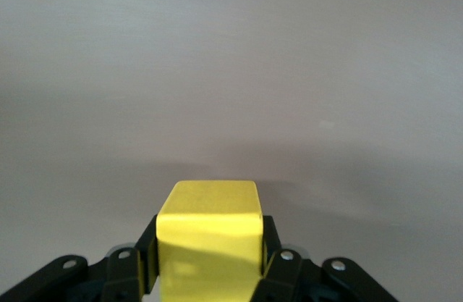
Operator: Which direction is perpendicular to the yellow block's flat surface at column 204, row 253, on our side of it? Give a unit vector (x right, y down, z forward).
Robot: x=0.00, y=0.21, z=-0.98
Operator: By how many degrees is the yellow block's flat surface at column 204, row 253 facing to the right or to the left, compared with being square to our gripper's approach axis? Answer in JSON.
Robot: {"direction": "none", "degrees": 0}
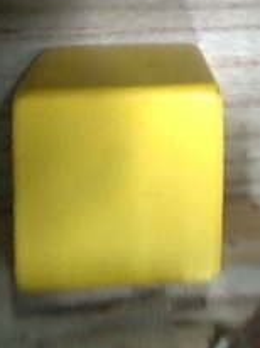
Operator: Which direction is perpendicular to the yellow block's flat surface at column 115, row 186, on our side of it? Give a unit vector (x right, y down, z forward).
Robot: x=0.01, y=0.35, z=-0.94
